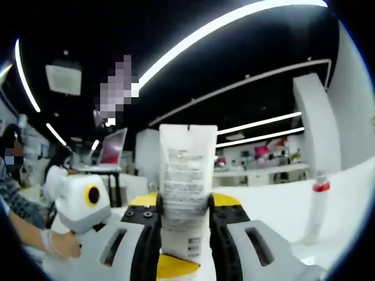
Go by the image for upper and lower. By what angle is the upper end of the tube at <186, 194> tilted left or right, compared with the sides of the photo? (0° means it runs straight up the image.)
right by 3°
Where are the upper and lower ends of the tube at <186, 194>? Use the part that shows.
<189, 124> and <183, 263>
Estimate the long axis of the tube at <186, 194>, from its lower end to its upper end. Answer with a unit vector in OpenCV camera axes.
x=0.04, y=-1.00, z=0.03
